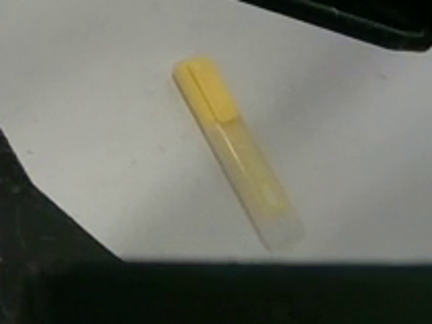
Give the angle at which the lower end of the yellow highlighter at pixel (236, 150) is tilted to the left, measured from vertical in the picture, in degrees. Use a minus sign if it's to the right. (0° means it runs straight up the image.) -29
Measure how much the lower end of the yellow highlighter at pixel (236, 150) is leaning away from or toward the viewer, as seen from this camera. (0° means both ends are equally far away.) Toward by 5 deg
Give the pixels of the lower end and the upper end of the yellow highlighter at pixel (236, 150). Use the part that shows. (289, 246) and (187, 60)
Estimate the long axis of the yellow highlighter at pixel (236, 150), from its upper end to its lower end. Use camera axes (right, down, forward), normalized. [0.45, 0.89, -0.09]
